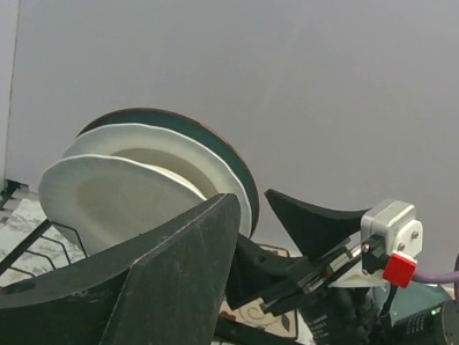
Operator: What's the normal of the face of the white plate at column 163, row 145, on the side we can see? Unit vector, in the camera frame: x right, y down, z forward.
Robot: x=-0.25, y=0.52, z=-0.82
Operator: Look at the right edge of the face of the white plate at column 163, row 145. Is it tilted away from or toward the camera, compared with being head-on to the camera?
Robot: toward
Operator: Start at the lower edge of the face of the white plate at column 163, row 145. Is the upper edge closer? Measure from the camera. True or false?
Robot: true
